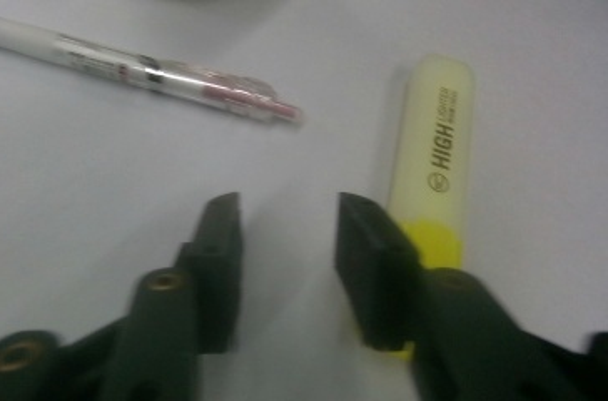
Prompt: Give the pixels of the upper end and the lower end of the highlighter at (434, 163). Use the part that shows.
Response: (444, 54) and (423, 266)

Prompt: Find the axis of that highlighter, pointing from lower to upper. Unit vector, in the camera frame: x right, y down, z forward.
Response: [0.23, -0.87, 0.44]

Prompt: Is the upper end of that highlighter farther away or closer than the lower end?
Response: Farther away

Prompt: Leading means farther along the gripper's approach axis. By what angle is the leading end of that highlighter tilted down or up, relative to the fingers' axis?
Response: Up by 48°

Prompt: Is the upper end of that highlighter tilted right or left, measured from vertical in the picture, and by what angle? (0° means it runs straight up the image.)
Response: Right by 5°

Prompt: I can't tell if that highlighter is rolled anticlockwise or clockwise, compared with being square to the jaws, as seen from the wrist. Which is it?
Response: Clockwise

